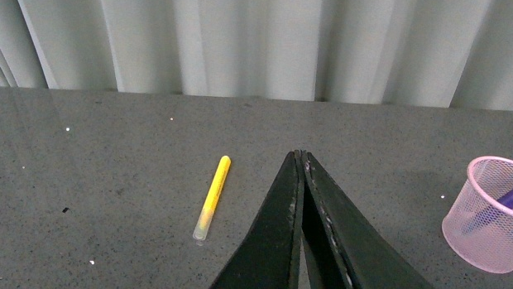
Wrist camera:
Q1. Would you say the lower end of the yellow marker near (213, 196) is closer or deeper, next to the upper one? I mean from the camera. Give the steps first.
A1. Ends: lower (197, 240); upper (227, 156)
Axis, upper to lower (right, down, forward): [-0.18, 0.67, -0.72]
Result: Closer

